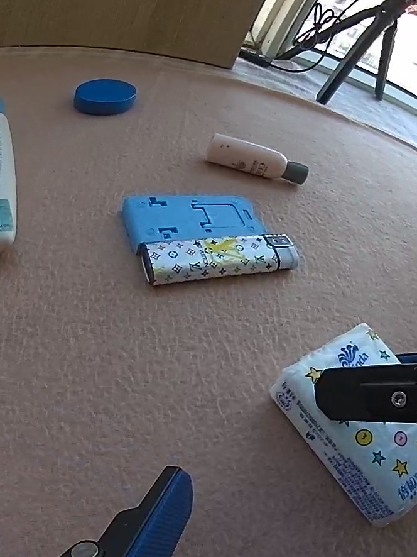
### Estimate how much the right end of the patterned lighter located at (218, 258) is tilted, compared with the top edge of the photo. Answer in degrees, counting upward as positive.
6

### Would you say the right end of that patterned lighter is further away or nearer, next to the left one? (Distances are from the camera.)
further away

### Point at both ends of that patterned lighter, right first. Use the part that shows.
(298, 251) and (140, 268)

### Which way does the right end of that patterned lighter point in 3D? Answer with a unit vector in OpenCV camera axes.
(0.91, -0.12, 0.39)

